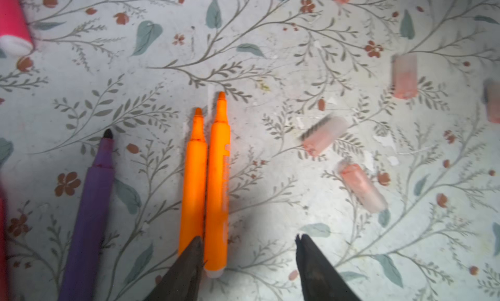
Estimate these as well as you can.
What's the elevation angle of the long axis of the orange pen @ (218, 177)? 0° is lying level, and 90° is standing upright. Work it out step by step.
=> Ends: upper (221, 91); lower (214, 278)
Axis, lower to upper (right, down, forward): x=0.01, y=-0.99, z=0.16
Up: x=0.11, y=-0.13, z=-0.99
Result: 2 degrees
